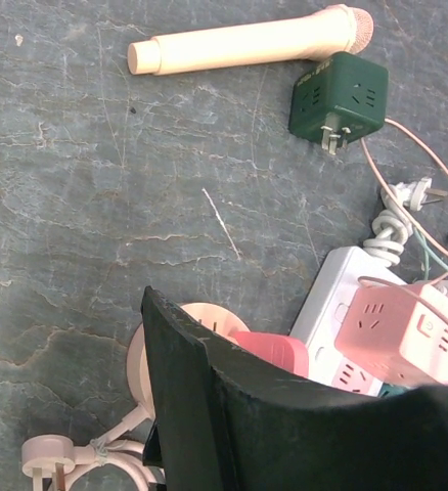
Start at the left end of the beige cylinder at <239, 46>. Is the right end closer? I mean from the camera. No
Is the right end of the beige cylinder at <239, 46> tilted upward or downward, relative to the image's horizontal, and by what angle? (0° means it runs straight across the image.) 7 deg upward
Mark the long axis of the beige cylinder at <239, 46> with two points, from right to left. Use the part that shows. <372, 30> and <127, 59>
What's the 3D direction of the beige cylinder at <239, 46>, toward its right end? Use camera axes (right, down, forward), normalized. (0.86, -0.19, 0.48)
